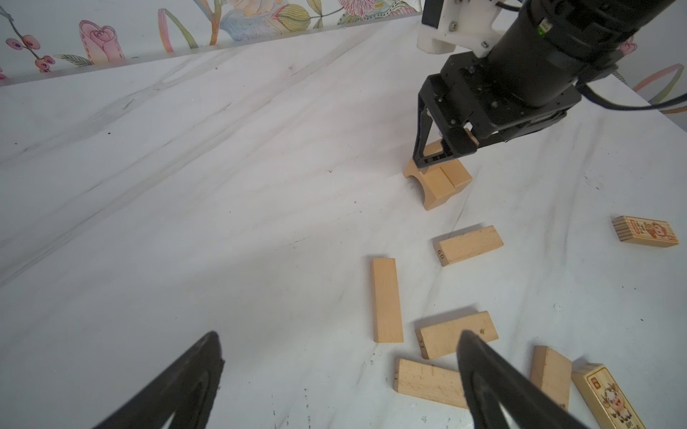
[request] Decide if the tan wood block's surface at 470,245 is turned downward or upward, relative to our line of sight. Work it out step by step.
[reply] Normal (right, down, forward): (0.09, -0.45, -0.89)
Result: Up
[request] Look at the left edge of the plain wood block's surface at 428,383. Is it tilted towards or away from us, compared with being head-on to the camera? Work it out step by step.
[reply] Normal (right, down, forward): (0.11, -0.44, -0.89)
Result: Towards
